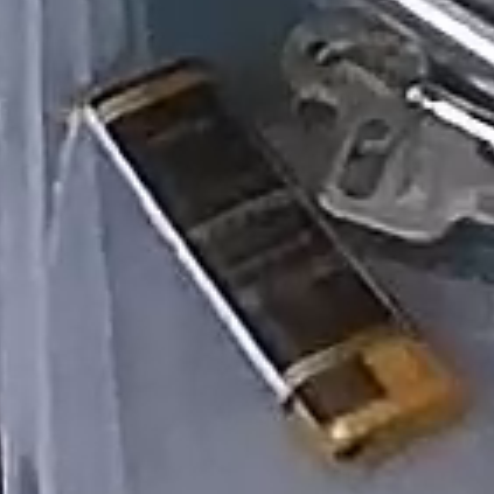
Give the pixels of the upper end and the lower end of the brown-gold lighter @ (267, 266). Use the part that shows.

(129, 78) and (412, 447)

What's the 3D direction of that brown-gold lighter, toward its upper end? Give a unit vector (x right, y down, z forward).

(-0.48, -0.72, 0.51)

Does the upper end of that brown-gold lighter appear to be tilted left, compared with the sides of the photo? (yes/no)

Yes

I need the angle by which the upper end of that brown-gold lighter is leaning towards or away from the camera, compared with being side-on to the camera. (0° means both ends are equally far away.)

Away by 30 deg

